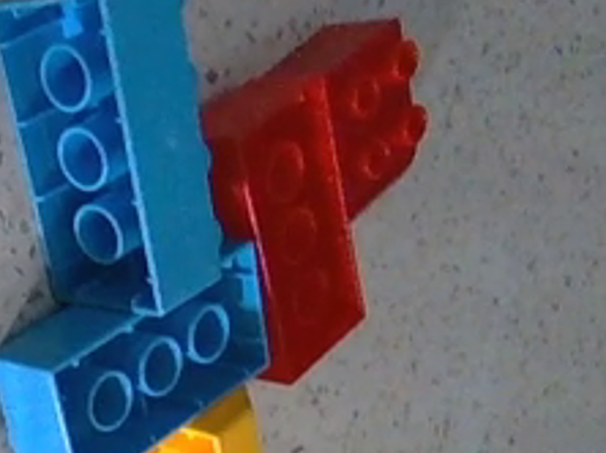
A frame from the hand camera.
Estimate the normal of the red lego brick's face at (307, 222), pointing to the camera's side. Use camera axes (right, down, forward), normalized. x=0.85, y=0.04, z=-0.52
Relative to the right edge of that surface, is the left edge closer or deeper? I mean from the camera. Closer
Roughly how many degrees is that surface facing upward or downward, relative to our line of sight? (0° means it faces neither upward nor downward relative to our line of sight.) 5 degrees downward
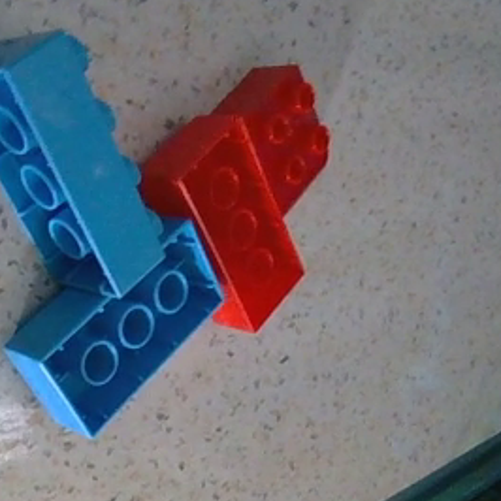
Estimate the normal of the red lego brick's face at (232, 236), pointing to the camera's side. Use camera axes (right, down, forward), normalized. x=0.78, y=0.05, z=-0.62
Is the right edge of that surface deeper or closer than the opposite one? Deeper
